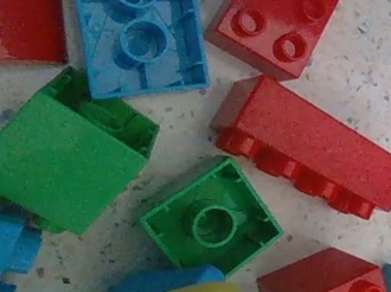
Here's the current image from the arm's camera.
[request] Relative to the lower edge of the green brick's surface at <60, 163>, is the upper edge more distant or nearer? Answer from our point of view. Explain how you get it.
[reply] Normal (right, down, forward): (0.01, 0.28, -0.96)
Result: nearer
